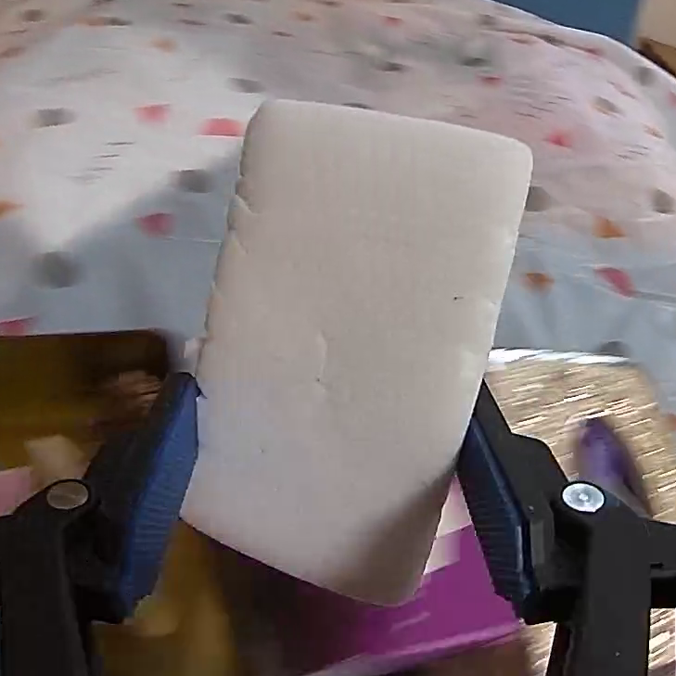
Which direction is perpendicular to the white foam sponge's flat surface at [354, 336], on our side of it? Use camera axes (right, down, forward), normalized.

x=-0.24, y=0.11, z=-0.97

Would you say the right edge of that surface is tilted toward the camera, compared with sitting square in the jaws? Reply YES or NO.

YES

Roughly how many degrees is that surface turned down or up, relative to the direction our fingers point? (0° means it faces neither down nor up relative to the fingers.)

Up by 19 degrees.

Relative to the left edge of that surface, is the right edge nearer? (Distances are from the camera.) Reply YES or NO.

YES

